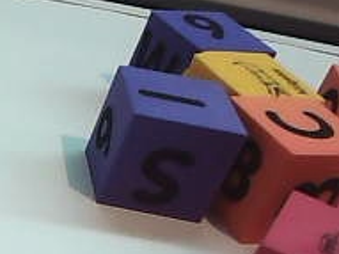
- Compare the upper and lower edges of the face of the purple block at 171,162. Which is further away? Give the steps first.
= Normal (right, down, forward): x=0.17, y=0.48, z=-0.86
Result: The lower edge.
